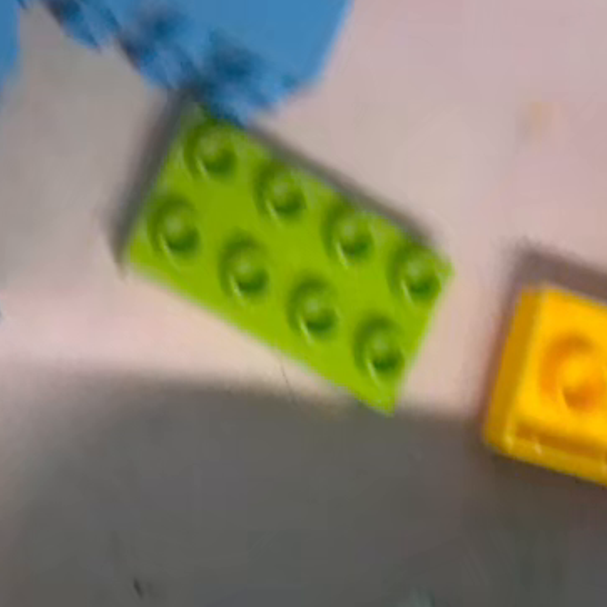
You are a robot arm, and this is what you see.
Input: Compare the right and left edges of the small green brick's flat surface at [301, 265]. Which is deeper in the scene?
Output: right
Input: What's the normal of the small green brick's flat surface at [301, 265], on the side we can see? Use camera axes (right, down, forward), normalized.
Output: (0.40, -0.04, -0.92)
